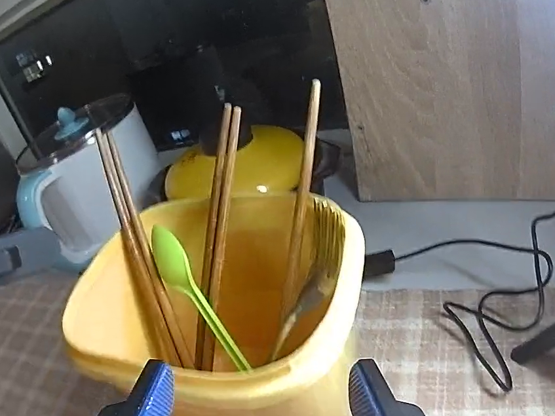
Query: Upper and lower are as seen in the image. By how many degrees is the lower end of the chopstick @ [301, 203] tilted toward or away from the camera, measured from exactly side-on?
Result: 16° away
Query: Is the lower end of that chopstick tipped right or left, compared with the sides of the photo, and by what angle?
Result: 8° left
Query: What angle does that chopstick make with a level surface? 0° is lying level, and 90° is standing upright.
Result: 62°
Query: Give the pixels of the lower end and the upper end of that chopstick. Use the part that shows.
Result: [283, 327] and [317, 79]
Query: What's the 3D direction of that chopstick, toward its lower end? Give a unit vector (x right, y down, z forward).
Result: x=-0.11, y=0.96, z=0.27
